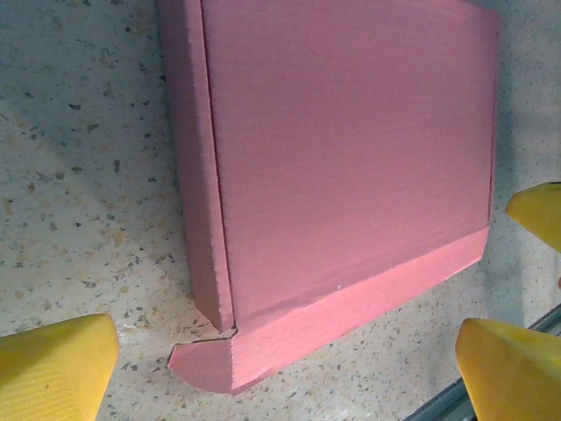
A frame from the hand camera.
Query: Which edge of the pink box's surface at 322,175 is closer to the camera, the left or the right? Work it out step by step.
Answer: Normal (right, down, forward): x=0.58, y=0.12, z=-0.80
Result: left
